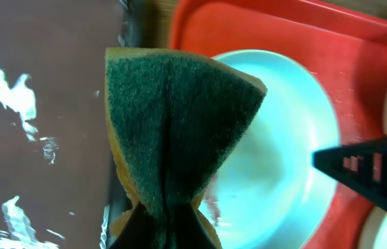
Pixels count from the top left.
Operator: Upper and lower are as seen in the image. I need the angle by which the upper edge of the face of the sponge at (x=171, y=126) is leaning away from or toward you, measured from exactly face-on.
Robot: 5° away from me
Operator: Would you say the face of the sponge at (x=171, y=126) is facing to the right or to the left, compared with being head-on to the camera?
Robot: To the right
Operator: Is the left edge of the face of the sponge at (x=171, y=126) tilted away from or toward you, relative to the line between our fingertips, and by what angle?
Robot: 8° toward me
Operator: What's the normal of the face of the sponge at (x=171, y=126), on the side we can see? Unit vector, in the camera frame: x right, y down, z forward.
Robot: (0.25, -0.10, -0.96)
